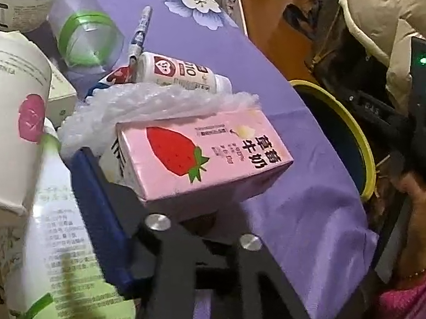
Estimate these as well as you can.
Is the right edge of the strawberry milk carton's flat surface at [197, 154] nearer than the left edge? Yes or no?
no
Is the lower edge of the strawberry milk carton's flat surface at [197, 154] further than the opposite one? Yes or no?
no
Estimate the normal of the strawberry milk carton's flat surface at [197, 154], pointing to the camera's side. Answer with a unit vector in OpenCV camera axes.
(0.52, -0.58, -0.63)
